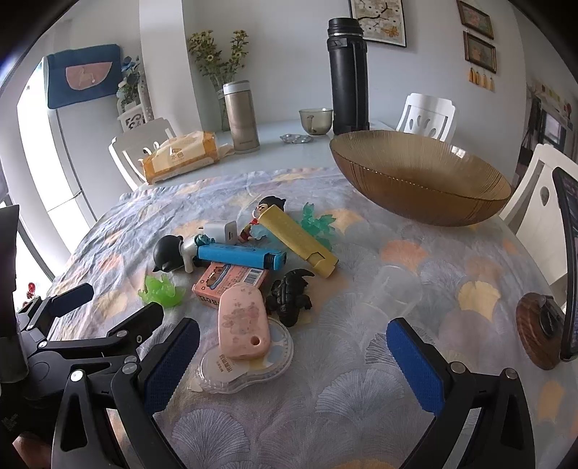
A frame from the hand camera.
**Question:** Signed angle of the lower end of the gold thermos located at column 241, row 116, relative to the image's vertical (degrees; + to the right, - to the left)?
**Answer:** 9

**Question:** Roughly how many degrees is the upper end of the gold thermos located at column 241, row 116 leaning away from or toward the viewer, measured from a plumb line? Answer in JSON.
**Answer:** {"direction": "away", "degrees": 2}

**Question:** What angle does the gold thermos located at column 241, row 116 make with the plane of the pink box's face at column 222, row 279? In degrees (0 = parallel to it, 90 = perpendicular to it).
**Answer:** 88°

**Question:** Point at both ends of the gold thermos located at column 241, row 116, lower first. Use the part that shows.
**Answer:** column 247, row 152 and column 235, row 81

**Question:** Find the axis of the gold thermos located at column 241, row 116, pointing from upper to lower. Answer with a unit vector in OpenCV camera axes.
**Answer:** [0.10, 0.81, 0.58]

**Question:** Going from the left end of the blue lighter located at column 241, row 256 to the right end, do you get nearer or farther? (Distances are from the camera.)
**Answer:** nearer

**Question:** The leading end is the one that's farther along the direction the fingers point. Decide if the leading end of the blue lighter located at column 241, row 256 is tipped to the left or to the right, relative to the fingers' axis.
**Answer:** left

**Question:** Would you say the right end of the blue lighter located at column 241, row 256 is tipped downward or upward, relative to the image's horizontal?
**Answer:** down

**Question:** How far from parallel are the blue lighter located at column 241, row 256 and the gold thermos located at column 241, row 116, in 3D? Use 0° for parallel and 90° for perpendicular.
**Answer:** 90°

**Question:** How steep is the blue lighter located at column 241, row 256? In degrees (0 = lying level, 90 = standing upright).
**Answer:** 0°

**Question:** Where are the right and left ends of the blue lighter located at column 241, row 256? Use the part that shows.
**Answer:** column 285, row 263 and column 197, row 250

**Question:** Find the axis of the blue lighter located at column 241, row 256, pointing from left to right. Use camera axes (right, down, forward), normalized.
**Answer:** [0.95, 0.10, -0.29]

